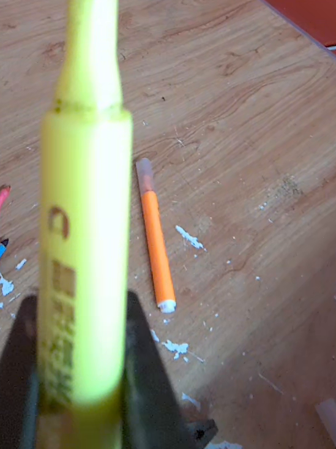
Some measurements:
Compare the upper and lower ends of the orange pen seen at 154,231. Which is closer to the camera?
lower

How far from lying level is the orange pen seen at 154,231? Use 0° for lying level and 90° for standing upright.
1 degree

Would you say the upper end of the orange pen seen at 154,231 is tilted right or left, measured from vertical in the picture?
left

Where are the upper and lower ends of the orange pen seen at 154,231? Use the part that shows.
142,158 and 167,313

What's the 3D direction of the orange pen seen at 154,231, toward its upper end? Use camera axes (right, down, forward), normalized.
(-0.15, -0.89, 0.43)

